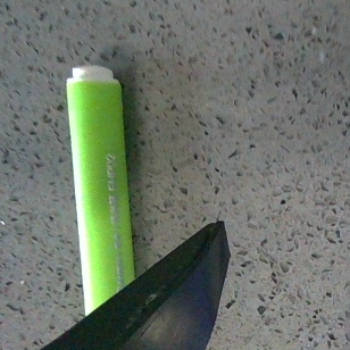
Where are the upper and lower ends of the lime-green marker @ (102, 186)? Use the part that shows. (92, 66) and (113, 308)
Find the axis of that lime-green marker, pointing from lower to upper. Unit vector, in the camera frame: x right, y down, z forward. (-0.09, -0.99, -0.05)
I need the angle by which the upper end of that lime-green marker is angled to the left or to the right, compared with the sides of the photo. 5 degrees left
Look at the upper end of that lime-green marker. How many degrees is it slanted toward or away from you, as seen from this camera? 4 degrees toward
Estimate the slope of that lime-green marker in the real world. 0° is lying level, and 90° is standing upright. 1 degree
